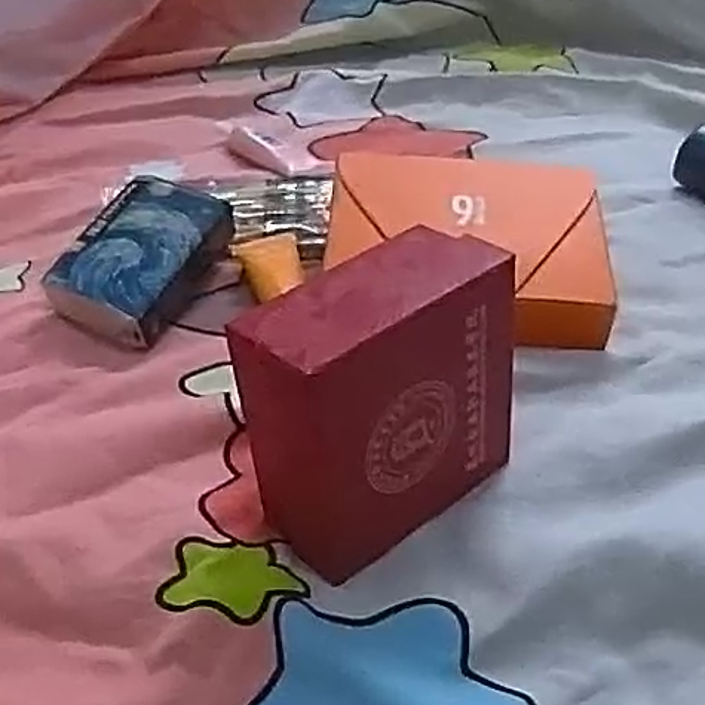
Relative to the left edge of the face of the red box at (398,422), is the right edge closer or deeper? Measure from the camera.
Deeper.

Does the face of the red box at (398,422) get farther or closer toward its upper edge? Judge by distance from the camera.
Closer.

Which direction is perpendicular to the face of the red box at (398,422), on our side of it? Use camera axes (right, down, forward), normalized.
[0.65, 0.38, -0.66]

